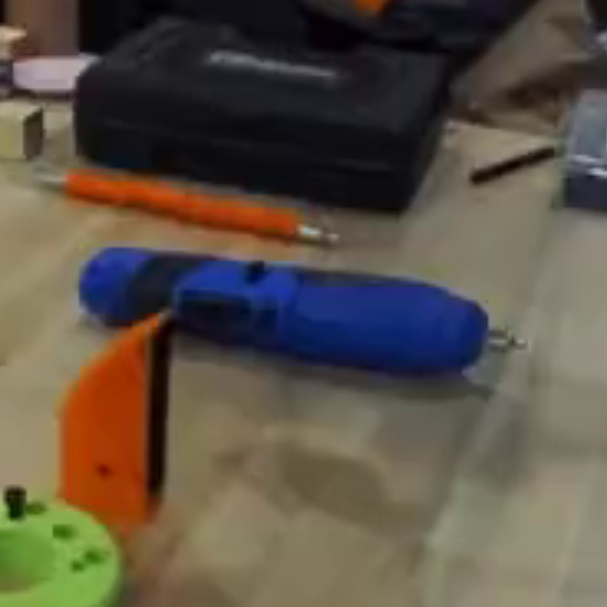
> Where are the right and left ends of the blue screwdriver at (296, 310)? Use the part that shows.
(515, 348) and (81, 273)
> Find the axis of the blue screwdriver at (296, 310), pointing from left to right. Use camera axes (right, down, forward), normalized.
[0.97, 0.17, -0.18]
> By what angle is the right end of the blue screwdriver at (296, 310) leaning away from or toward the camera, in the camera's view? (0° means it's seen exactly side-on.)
11° toward the camera.
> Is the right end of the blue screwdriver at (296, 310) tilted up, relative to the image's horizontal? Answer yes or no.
No.
